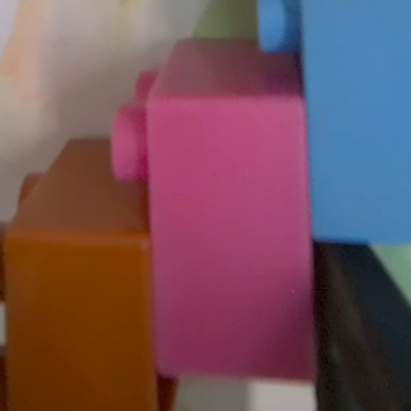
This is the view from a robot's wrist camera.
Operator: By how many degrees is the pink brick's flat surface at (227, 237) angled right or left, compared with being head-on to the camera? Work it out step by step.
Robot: Normal (right, down, forward): x=-0.12, y=0.41, z=-0.90
Result: Left by 6°.
